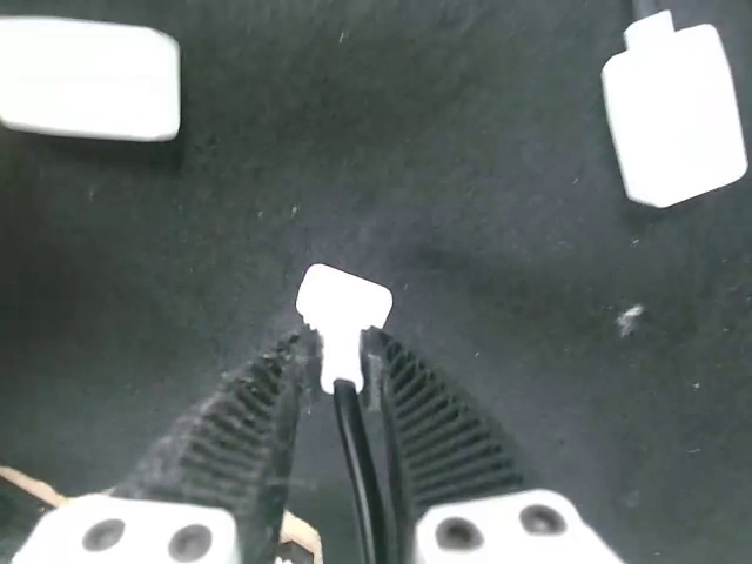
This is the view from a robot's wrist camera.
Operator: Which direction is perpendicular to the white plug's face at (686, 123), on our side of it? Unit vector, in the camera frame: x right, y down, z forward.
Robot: [0.02, 0.33, -0.94]
